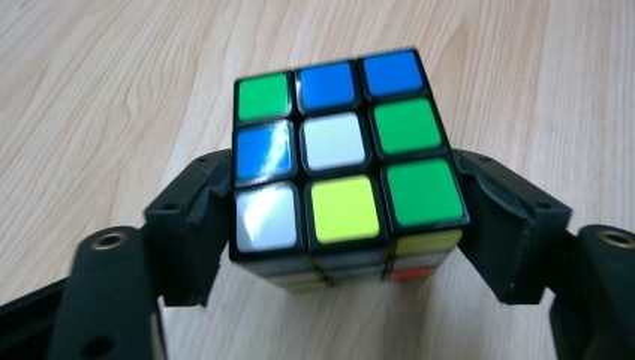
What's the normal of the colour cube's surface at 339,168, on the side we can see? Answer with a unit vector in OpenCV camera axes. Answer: (-0.13, -0.41, -0.90)
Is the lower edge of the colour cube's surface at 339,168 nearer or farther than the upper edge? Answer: nearer
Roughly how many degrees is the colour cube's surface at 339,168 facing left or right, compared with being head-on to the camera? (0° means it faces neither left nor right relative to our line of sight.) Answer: left by 5 deg
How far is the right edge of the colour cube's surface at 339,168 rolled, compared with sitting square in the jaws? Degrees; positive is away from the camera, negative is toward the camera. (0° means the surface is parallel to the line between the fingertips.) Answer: -8
